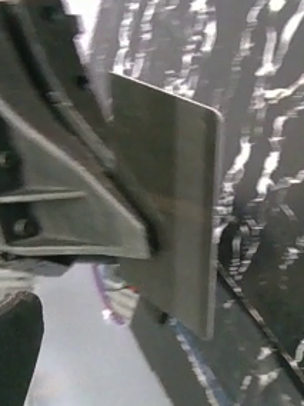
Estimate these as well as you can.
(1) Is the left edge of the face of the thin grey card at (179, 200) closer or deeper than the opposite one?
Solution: deeper
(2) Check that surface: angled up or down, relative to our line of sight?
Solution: down
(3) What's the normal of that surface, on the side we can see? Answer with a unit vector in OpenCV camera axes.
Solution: [-0.77, 0.29, -0.57]
